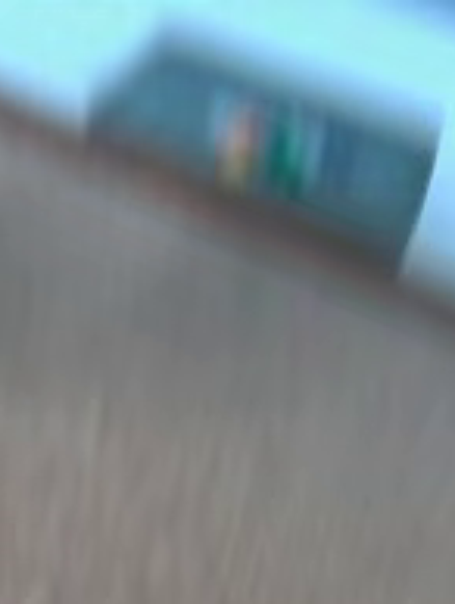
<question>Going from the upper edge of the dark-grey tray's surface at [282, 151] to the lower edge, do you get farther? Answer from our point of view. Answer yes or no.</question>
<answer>no</answer>
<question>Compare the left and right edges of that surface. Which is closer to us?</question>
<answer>the left edge</answer>
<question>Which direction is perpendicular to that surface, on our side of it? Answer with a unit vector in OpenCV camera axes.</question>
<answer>[0.33, -0.83, -0.45]</answer>
